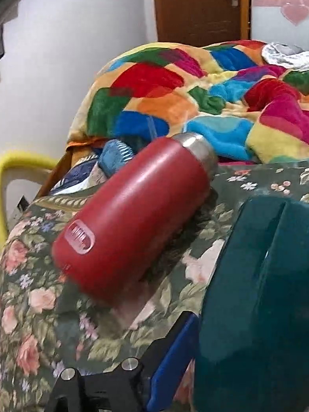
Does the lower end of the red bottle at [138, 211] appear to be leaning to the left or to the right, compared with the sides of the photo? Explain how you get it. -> Ends: lower [84, 292]; upper [205, 139]
Result: Left
